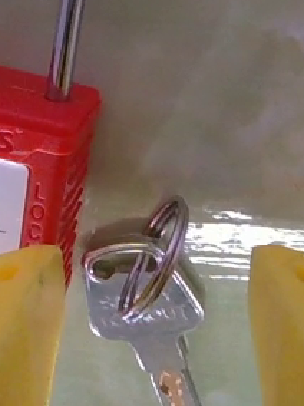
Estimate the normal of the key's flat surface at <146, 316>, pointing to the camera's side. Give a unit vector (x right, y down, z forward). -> x=-0.14, y=0.48, z=-0.86
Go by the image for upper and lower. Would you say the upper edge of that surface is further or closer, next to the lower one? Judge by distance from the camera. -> closer
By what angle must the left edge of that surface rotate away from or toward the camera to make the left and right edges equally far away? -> turn it toward the camera by 11°
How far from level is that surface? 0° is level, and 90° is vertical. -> 1°
